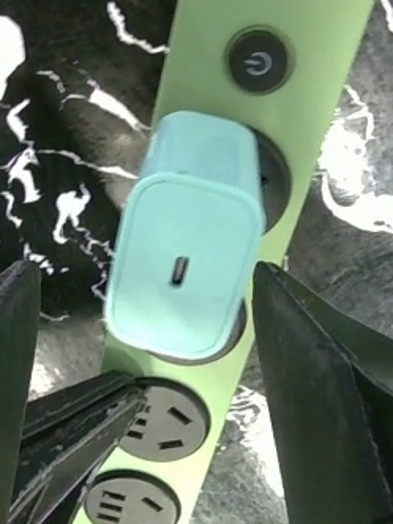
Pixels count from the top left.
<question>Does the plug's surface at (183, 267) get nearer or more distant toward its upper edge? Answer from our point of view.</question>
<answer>nearer</answer>
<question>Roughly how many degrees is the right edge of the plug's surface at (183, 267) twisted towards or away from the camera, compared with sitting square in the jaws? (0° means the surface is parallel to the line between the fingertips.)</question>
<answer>4° towards the camera</answer>
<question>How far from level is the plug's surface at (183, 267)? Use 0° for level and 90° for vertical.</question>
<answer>4°</answer>
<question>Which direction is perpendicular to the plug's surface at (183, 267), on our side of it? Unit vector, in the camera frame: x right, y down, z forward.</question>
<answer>[-0.01, 0.47, -0.88]</answer>
